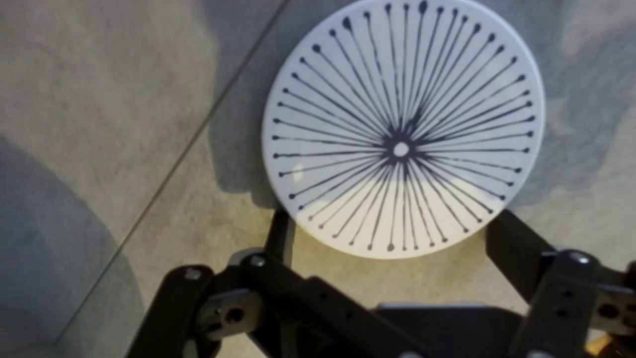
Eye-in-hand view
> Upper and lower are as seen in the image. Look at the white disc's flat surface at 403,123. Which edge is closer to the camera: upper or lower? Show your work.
Normal (right, down, forward): (-0.02, 0.37, -0.93)
Result: The upper edge
